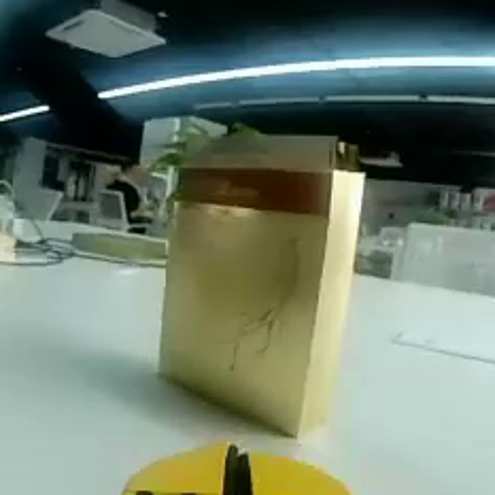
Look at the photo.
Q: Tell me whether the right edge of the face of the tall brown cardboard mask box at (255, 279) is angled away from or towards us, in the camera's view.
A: Towards
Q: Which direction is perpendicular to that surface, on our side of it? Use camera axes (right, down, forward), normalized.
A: x=-0.60, y=-0.02, z=-0.80
